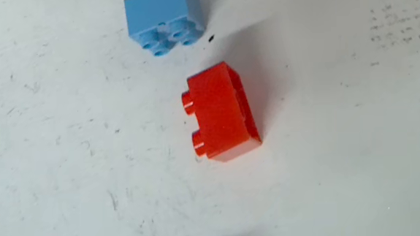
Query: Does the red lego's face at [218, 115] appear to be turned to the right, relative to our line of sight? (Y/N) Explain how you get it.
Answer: Normal (right, down, forward): x=-0.26, y=-0.07, z=-0.96
Result: N
